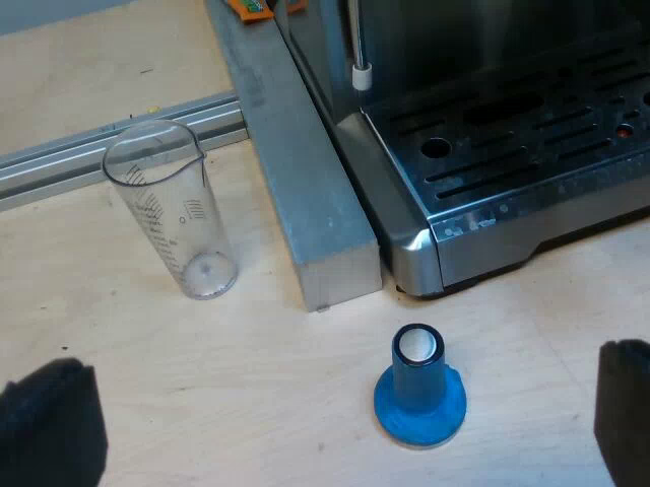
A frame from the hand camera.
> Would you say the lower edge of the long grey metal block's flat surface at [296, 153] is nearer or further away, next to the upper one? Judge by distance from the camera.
nearer
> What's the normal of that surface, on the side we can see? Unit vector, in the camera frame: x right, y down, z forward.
x=-0.13, y=-0.63, z=-0.76
